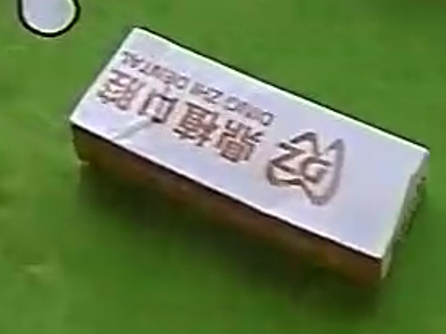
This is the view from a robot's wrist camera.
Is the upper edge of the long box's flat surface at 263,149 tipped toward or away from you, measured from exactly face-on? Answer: Away.
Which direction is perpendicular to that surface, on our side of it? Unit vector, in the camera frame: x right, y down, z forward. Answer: x=-0.07, y=-0.49, z=-0.87
